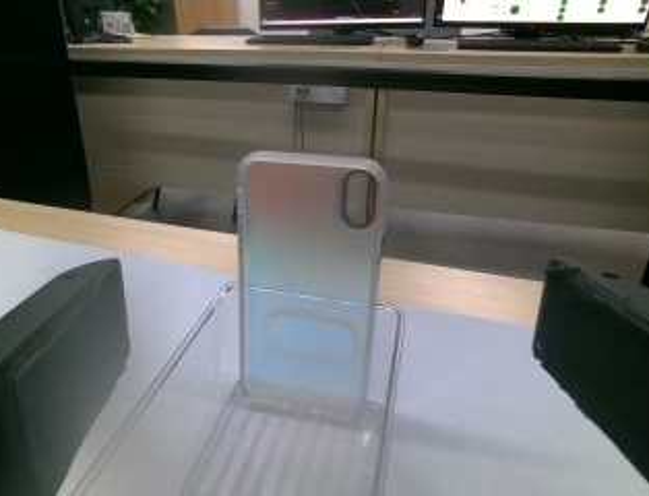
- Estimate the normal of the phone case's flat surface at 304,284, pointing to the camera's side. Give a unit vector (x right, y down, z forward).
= x=-0.16, y=0.40, z=-0.90
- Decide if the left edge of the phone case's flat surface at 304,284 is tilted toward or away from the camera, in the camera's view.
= away from the camera
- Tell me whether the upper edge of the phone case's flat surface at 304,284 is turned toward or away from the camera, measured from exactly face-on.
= toward the camera
